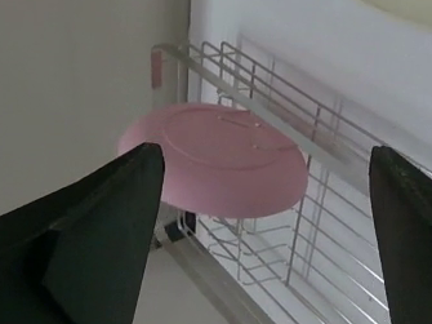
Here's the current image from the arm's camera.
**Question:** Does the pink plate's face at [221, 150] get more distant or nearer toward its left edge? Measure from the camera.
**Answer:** nearer

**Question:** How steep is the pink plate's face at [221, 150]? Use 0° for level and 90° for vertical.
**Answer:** 81 deg

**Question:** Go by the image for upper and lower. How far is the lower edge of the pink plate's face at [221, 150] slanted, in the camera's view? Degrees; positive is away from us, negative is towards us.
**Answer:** -59

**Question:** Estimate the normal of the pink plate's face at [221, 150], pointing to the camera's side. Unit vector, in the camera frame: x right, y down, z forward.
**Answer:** (0.16, -0.84, -0.53)

